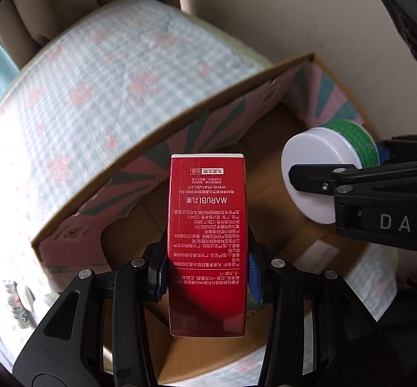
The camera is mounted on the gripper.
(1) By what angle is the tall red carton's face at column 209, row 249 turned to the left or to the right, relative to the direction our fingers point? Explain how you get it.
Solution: Normal (right, down, forward): x=0.00, y=-0.23, z=-0.97
Fingers: x=-0.01, y=-0.32, z=0.95
Result: To the left by 1 degree.
